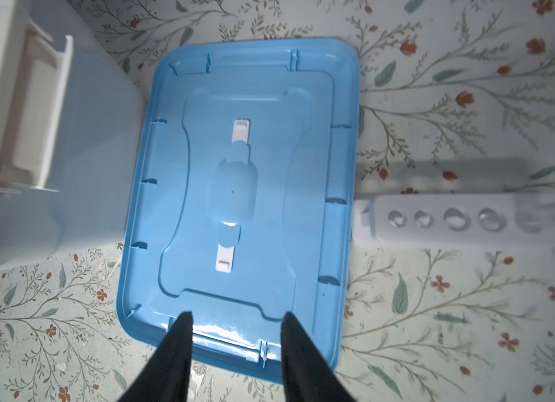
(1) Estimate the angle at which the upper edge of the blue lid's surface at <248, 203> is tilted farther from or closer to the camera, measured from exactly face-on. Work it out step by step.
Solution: Normal (right, down, forward): (-0.04, -0.11, -0.99)
Result: Farther from the camera by 5 deg.
